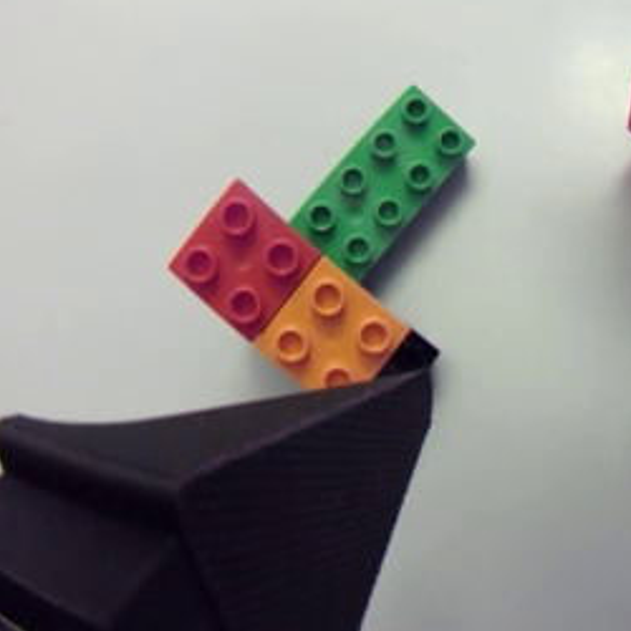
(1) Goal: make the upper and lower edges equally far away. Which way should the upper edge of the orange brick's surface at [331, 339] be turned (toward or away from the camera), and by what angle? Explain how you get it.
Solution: Normal (right, down, forward): (-0.03, 0.04, -1.00)
Result: turn it away from the camera by 5°
